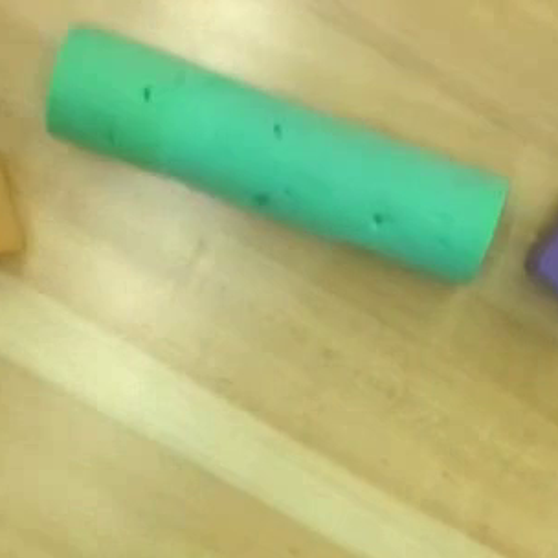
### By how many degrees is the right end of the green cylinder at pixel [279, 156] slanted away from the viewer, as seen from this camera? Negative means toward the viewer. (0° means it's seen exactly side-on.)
-10

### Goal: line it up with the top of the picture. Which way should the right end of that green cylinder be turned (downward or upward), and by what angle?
turn it up by 21 degrees

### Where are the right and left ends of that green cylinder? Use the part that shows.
[492, 239] and [54, 69]

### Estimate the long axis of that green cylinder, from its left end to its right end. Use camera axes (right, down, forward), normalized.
[0.93, 0.34, -0.13]

